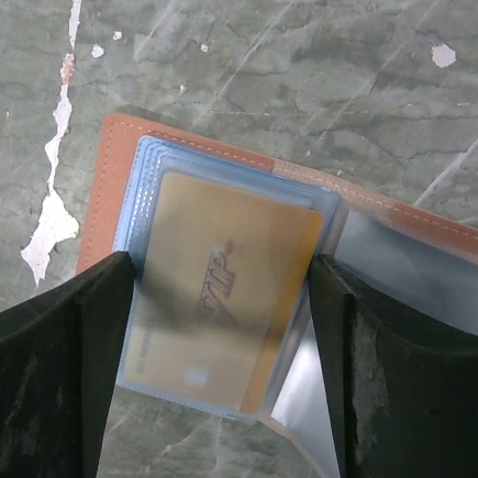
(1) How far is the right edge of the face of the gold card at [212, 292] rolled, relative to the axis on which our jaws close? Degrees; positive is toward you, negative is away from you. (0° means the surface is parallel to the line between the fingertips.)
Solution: 7
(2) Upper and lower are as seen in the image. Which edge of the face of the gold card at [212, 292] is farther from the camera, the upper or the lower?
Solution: The lower edge
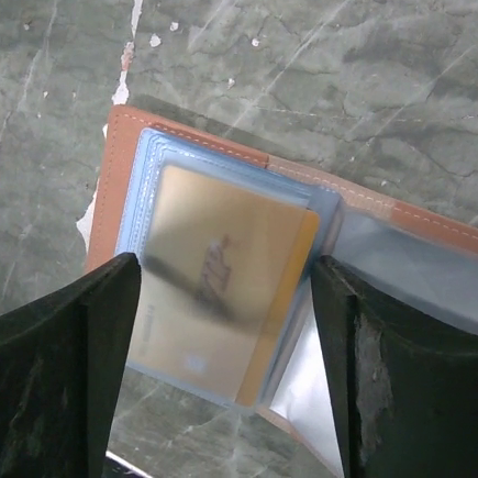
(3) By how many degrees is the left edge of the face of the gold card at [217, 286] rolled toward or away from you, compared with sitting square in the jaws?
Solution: Away from me by 15°
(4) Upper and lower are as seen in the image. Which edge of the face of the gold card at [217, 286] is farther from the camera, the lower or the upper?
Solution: The lower edge
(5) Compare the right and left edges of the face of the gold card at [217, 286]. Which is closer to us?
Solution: The right edge
